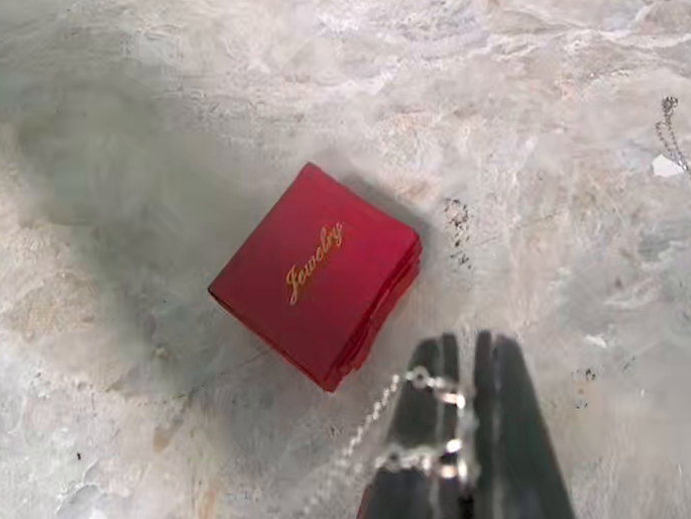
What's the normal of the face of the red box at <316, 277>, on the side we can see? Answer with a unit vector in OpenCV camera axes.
x=-0.17, y=-0.35, z=-0.92
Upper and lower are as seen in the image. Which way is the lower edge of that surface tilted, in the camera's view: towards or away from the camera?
towards
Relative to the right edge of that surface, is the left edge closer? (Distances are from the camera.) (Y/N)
N
